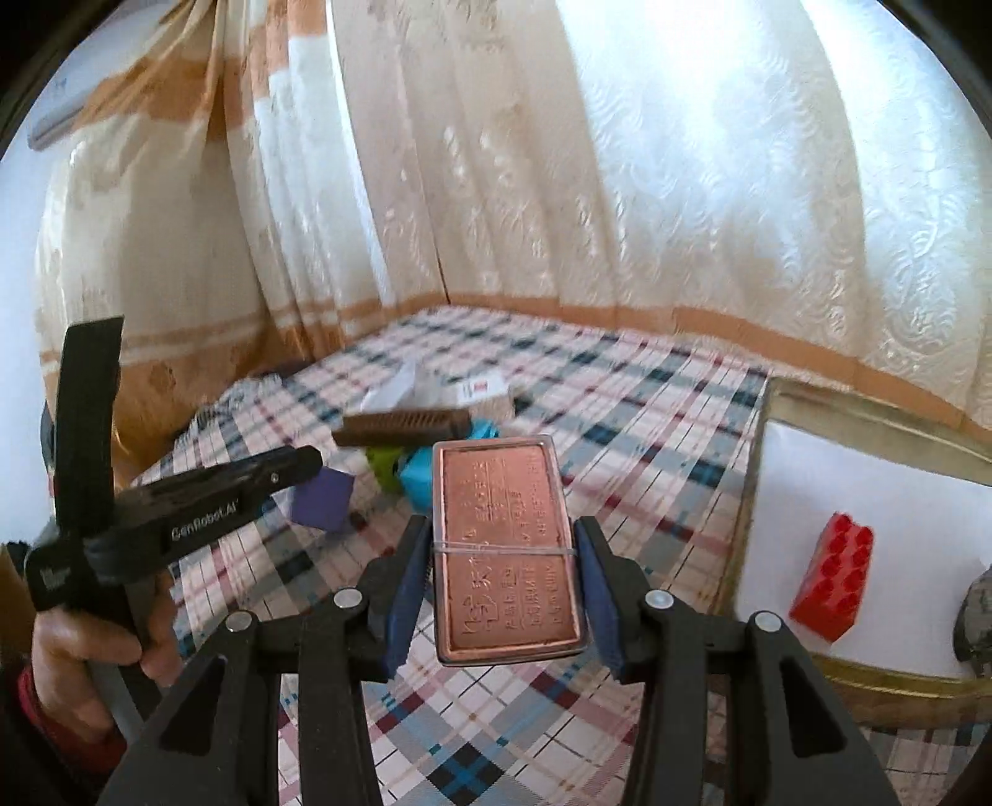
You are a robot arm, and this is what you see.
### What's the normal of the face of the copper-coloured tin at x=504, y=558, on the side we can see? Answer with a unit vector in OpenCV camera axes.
(-0.02, -0.67, -0.74)

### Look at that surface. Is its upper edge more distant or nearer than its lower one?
More distant

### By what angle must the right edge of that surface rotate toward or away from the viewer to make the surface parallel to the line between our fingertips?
Turn it away from the viewer by 1 degree

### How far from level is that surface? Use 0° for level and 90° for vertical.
19 degrees

